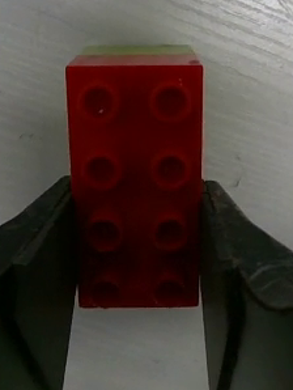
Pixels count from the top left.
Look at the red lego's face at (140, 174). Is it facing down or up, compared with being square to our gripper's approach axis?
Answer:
Up
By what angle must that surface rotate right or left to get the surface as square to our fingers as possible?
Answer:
Turn it 1° right
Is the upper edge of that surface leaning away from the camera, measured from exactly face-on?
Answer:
No
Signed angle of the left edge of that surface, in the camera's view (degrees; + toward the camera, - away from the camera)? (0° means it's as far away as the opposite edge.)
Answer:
-4
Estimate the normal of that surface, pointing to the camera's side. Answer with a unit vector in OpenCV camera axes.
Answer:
(-0.05, 0.38, -0.92)
